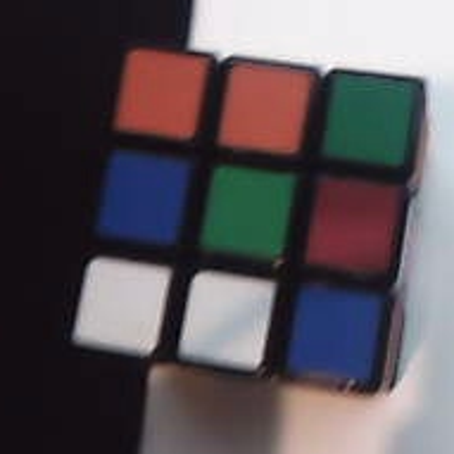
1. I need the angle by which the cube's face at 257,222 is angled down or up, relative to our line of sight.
9° up.
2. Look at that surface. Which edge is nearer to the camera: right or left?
The right edge.
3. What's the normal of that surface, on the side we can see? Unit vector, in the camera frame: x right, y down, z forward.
[-0.19, -0.15, -0.97]
